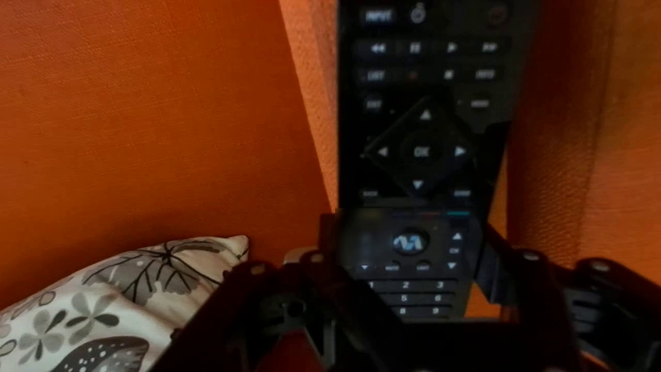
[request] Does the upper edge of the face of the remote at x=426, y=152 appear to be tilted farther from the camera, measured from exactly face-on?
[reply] no
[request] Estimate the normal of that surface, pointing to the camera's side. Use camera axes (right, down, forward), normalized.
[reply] [0.02, 0.47, -0.88]
